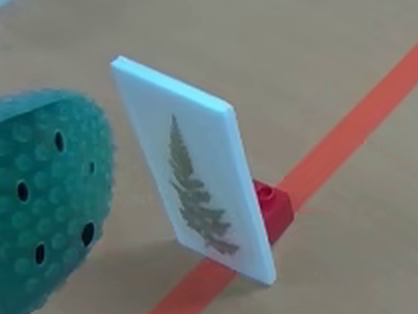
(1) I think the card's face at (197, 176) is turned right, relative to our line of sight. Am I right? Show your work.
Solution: Normal (right, down, forward): (-0.61, 0.63, -0.48)
Result: No.
